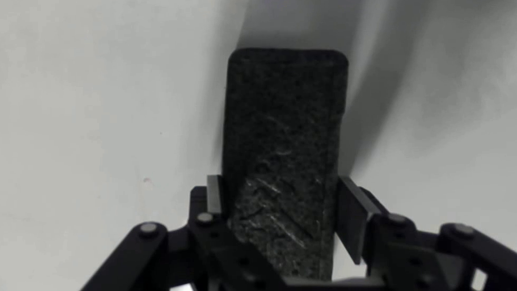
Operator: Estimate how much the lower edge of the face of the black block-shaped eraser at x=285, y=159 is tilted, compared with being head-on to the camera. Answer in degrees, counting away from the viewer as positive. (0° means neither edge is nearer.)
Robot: 8
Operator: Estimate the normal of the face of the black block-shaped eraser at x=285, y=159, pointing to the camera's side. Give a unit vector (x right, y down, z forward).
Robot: x=0.02, y=0.10, z=-0.99
